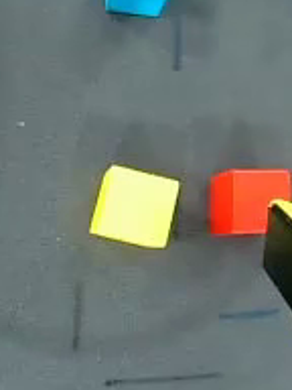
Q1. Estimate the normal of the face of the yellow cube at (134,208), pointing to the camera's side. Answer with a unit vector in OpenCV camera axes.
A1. x=0.19, y=-0.07, z=-0.98

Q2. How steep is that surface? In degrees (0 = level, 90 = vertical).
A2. 1 deg

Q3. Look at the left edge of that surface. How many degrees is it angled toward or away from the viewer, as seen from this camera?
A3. Toward by 10 deg

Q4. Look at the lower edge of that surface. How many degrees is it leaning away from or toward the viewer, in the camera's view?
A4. Toward by 2 deg

